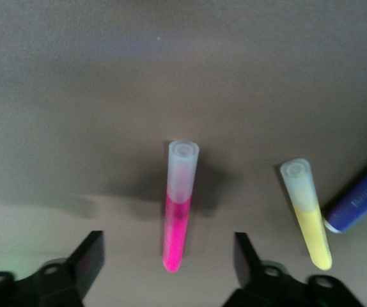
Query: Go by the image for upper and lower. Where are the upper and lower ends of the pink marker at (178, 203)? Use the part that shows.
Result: (184, 141) and (170, 272)
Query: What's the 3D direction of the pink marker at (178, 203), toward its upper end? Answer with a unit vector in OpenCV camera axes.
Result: [0.08, -0.77, -0.63]
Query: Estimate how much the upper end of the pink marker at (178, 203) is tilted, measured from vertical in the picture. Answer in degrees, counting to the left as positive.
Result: -6
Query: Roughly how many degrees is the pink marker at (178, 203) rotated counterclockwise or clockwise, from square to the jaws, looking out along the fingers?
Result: 7 degrees CW
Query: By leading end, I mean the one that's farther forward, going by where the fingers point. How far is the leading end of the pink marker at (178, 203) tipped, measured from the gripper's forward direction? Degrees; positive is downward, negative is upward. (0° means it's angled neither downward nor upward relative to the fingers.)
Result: 55
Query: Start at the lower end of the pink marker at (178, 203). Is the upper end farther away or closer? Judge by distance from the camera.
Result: closer
